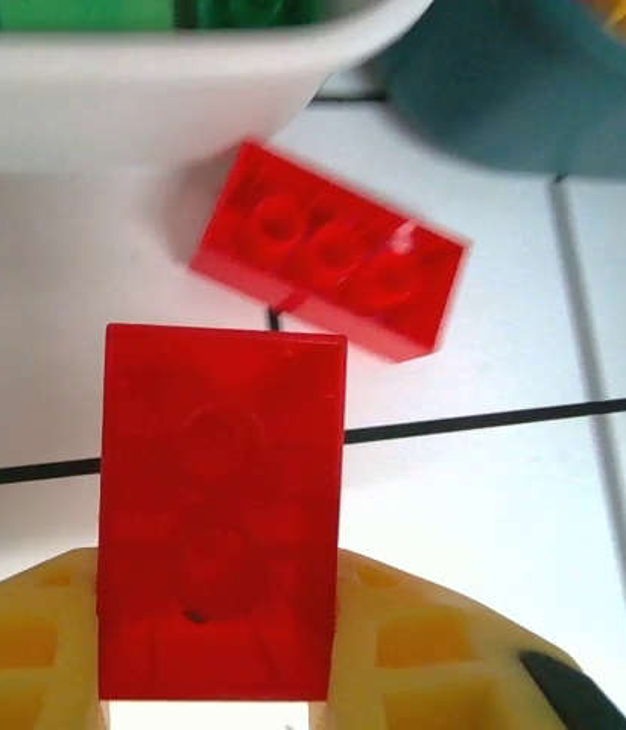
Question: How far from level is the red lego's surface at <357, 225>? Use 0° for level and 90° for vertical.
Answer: 5 deg

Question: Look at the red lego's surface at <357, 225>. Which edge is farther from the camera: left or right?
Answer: the right edge

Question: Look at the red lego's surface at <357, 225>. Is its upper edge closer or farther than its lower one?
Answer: farther

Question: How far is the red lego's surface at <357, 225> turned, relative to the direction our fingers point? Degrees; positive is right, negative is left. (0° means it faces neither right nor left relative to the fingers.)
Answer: 9

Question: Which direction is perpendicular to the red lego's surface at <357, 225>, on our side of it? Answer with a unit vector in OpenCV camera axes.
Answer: [0.32, -0.07, -0.94]

